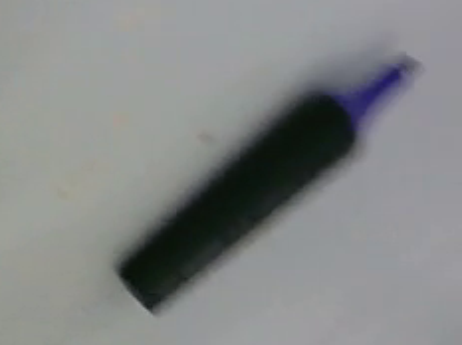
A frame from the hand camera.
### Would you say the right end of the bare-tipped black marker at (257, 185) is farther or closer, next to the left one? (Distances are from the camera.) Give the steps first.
Ends: right (407, 55); left (132, 293)
Axis, left to right (right, down, forward): x=0.70, y=-0.67, z=0.24
Result: Farther

